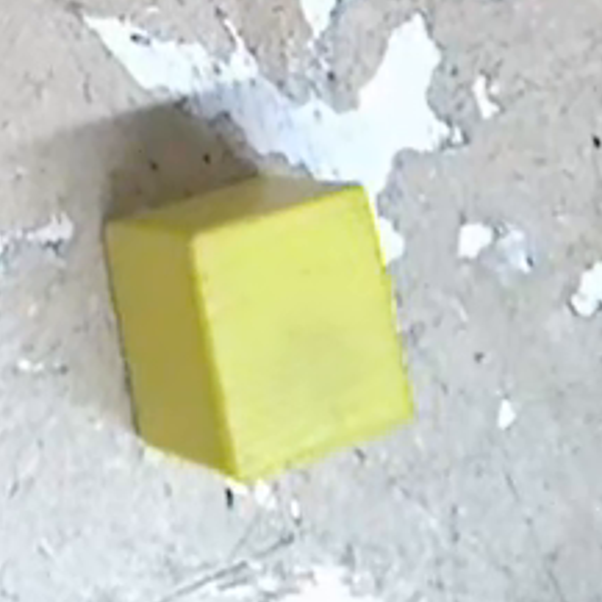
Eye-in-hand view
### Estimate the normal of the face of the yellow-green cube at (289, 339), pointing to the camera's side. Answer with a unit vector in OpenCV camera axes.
[0.49, 0.07, -0.87]

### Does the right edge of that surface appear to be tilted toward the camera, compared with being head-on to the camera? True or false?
False.

